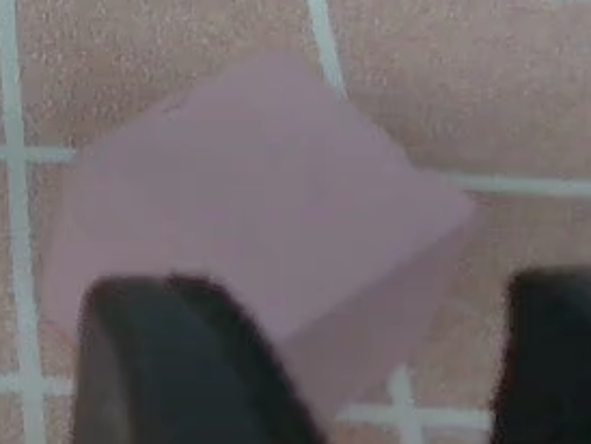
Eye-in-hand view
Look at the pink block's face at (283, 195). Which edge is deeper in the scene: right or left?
the right edge
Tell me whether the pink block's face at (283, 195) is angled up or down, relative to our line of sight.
up
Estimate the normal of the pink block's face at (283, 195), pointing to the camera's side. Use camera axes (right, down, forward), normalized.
(0.19, -0.62, -0.76)
